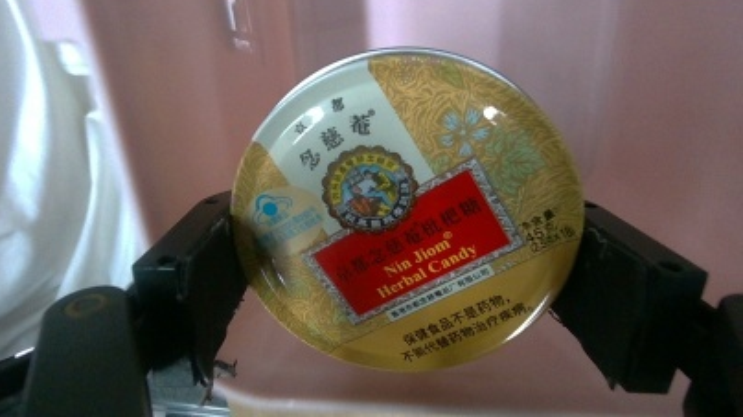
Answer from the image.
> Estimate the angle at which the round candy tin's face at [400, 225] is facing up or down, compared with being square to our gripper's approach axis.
1° up.
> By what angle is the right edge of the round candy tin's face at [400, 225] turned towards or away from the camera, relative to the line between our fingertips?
5° towards.
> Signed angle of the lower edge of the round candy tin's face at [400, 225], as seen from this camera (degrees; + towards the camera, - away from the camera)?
-21
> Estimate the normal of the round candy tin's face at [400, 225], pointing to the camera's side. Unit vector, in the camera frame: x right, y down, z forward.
(-0.05, 0.32, -0.95)
